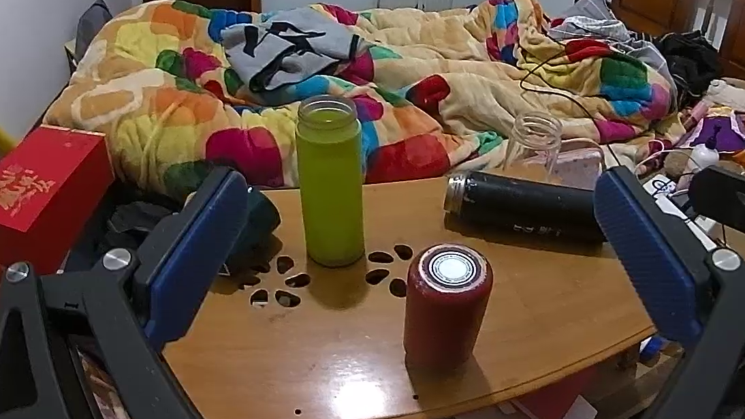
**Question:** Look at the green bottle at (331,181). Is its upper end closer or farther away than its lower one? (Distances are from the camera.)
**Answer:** Closer

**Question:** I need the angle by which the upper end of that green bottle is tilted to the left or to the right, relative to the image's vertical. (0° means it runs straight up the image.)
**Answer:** 4° left

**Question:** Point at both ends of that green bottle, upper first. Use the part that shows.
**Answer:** (326,96) and (338,266)

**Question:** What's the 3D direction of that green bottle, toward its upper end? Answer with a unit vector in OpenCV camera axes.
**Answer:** (-0.01, -0.78, -0.63)

